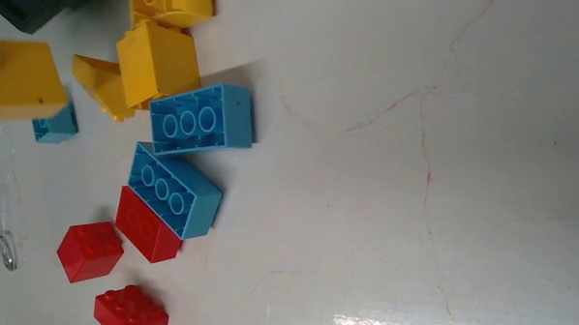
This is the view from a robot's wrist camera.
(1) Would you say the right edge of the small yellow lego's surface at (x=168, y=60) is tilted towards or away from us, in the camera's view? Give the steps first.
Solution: Normal (right, down, forward): (0.76, -0.16, -0.63)
Result: away
